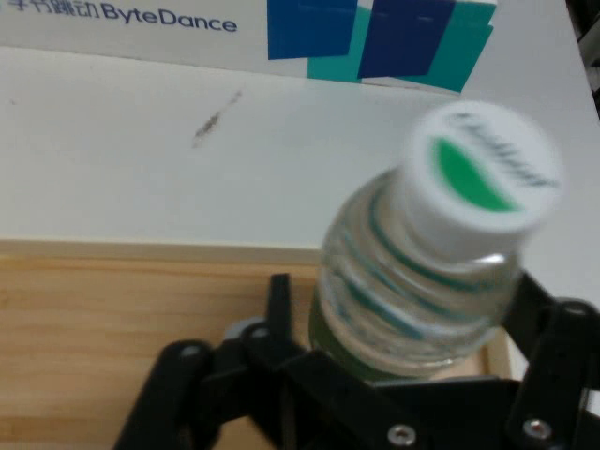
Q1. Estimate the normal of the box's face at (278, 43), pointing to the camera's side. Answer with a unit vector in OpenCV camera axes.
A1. x=-0.09, y=0.91, z=-0.40

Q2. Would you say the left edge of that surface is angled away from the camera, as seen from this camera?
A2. yes

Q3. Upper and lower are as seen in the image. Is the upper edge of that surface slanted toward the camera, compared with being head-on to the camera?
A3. yes

